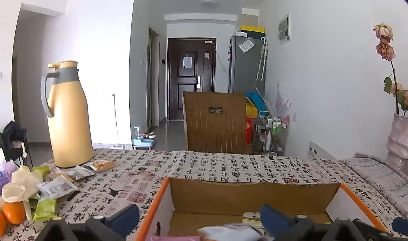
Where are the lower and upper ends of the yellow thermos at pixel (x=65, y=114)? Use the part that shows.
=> (x=78, y=165) and (x=60, y=61)
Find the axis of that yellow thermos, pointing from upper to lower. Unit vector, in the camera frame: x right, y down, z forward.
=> [0.07, 0.98, 0.17]
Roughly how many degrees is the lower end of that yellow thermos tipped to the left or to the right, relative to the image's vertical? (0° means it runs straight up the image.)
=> Right by 10 degrees.
